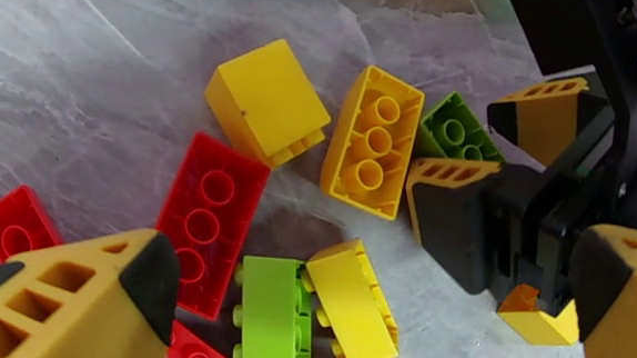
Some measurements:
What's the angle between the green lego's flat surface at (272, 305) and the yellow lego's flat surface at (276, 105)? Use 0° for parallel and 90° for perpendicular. 25 degrees
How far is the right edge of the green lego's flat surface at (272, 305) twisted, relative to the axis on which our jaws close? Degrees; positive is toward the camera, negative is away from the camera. -4
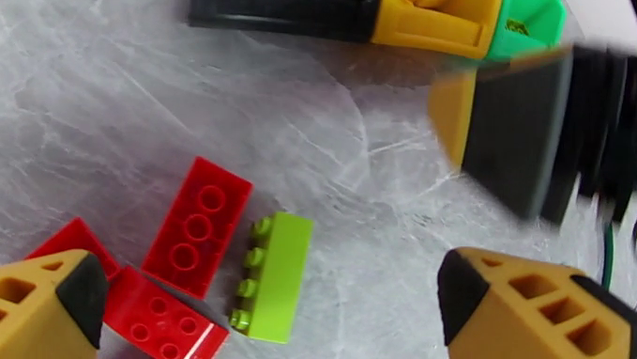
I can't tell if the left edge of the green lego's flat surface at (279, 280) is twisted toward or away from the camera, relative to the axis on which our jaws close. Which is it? toward
